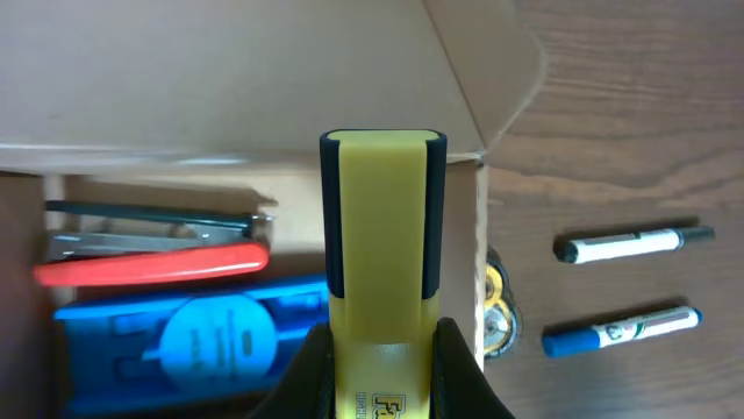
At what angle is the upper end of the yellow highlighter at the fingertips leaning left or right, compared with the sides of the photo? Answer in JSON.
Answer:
{"direction": "left", "degrees": 2}
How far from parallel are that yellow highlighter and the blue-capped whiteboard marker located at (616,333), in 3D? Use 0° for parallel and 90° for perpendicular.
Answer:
90°
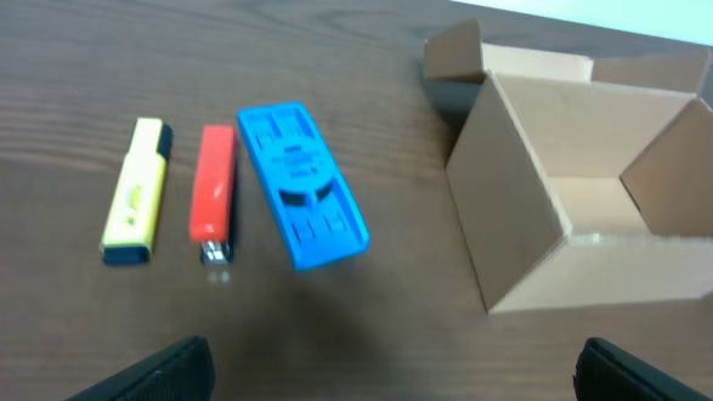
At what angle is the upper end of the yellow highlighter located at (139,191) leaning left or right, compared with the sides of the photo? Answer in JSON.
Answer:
{"direction": "right", "degrees": 14}
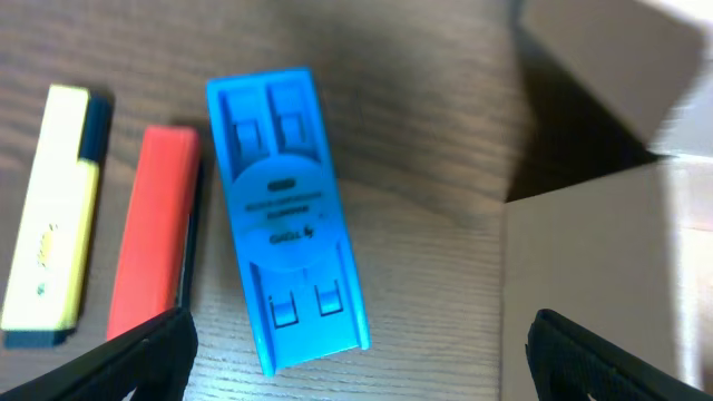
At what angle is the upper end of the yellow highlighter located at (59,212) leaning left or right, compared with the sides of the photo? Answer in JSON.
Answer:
{"direction": "right", "degrees": 9}
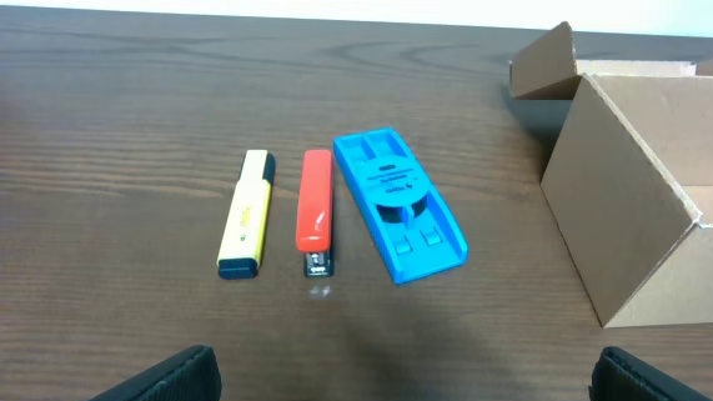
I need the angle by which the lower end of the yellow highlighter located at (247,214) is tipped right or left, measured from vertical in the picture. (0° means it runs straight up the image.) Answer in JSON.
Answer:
{"direction": "left", "degrees": 11}
